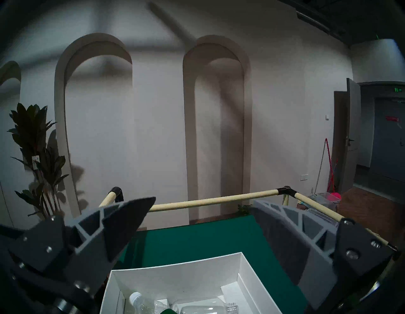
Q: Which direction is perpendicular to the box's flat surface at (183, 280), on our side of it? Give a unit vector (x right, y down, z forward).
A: x=0.22, y=0.20, z=-0.95
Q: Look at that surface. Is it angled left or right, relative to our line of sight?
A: Right.
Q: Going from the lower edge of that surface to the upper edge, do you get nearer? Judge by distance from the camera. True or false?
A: True.
